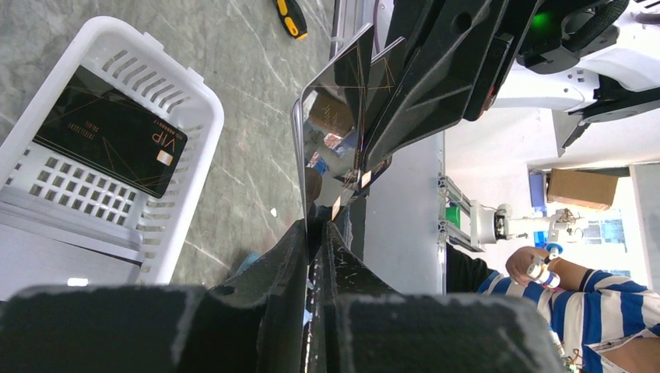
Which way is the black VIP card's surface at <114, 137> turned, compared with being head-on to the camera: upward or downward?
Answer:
Up.
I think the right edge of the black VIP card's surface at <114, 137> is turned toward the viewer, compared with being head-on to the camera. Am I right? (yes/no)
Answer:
No.
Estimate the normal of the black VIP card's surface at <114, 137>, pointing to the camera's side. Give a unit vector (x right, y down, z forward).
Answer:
[0.83, -0.09, -0.55]
